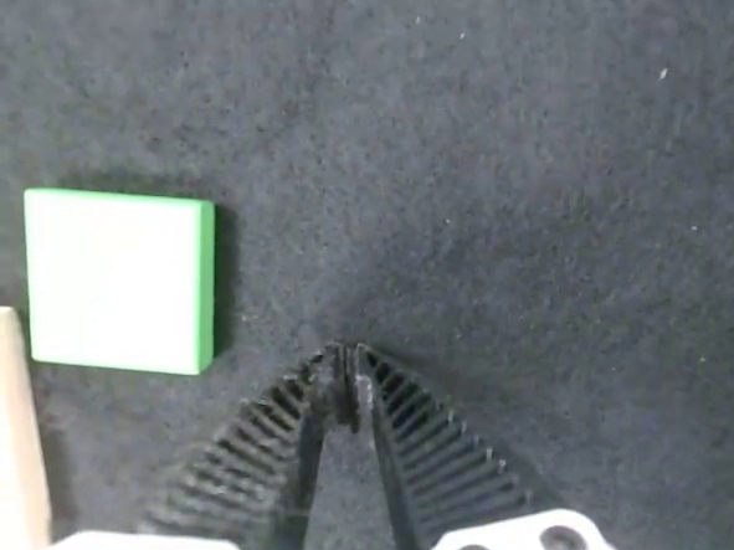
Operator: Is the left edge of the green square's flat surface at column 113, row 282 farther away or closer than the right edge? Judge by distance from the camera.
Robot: farther away
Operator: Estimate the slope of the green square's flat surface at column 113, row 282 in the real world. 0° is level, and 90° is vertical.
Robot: 1 degree
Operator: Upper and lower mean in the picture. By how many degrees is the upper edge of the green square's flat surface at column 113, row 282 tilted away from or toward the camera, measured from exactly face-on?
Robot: 11 degrees toward
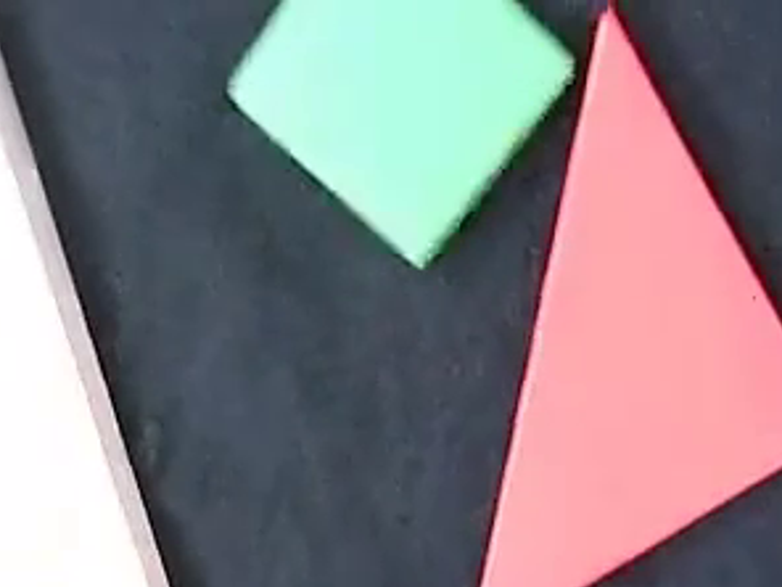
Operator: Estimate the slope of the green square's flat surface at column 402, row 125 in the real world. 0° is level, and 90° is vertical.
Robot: 2 degrees
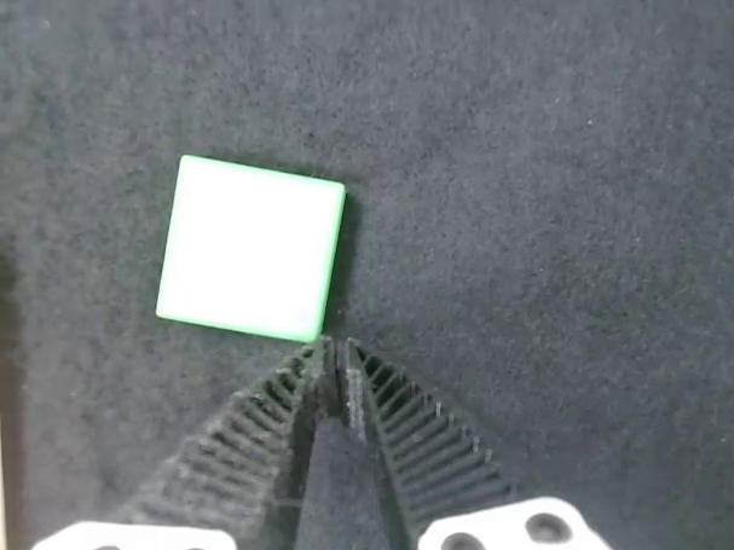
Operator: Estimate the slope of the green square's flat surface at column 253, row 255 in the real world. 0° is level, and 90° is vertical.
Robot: 2 degrees
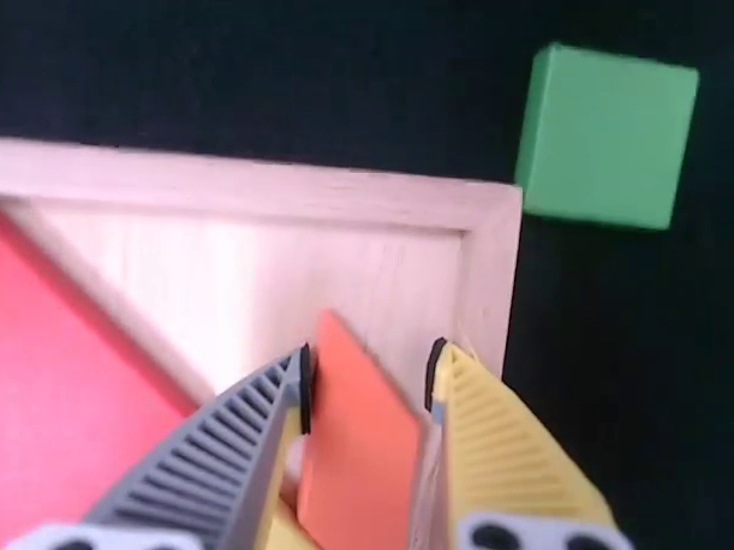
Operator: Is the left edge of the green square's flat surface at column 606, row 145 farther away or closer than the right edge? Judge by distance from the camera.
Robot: closer
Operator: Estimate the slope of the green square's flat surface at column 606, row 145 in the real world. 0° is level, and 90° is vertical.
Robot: 2 degrees
